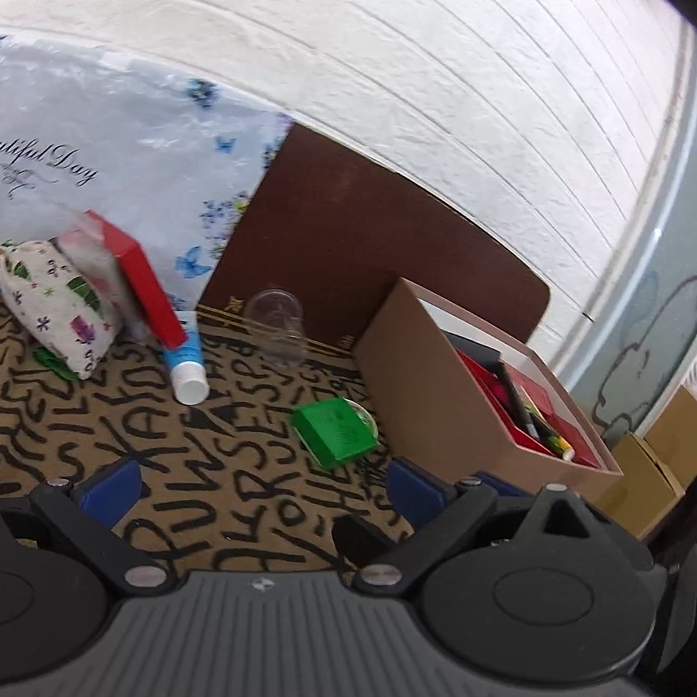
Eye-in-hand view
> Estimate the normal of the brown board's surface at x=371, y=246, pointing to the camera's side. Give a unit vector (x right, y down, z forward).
x=0.33, y=0.52, z=-0.79
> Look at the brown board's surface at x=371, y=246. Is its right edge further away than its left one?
yes
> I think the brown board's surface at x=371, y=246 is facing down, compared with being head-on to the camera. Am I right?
yes
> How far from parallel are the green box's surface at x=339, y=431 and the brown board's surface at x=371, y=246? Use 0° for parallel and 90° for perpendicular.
81 deg
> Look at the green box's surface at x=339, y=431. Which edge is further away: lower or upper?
the upper edge
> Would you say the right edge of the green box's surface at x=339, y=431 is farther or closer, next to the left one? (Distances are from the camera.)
farther
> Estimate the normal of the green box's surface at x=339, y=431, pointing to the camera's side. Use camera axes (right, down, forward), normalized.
x=0.47, y=-0.73, z=-0.49
